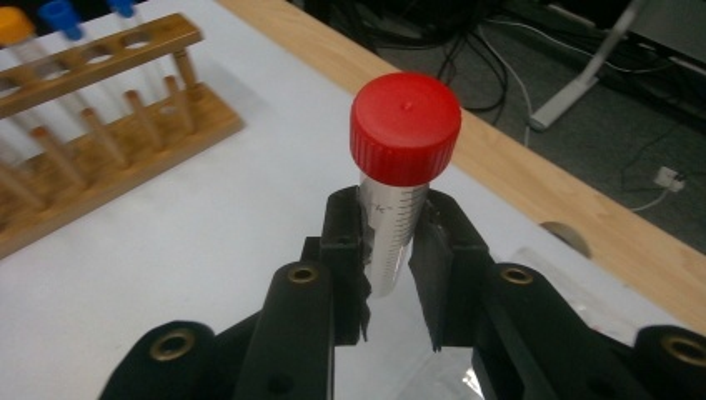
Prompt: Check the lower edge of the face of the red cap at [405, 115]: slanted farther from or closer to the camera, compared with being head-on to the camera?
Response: Closer to the camera.

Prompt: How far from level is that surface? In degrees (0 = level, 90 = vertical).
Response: 16°.

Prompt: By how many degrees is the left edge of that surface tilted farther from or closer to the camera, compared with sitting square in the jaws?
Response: Farther from the camera by 11°.

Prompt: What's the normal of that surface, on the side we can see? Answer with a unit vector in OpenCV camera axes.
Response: x=-0.19, y=-0.47, z=-0.86

